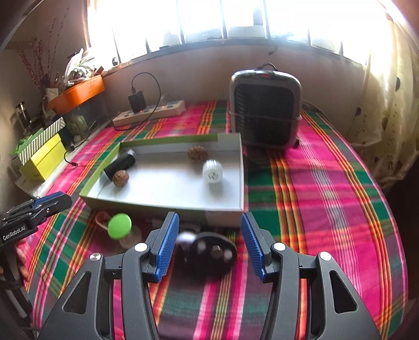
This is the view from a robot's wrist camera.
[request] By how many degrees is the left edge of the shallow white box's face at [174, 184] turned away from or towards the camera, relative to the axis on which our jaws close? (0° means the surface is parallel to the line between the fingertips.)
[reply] 7° away from the camera
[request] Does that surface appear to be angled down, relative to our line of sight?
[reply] no
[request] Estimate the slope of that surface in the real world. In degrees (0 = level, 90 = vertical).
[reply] 1°
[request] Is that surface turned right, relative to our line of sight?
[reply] no
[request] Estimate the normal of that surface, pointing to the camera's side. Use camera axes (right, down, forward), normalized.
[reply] (-0.12, -0.74, -0.67)
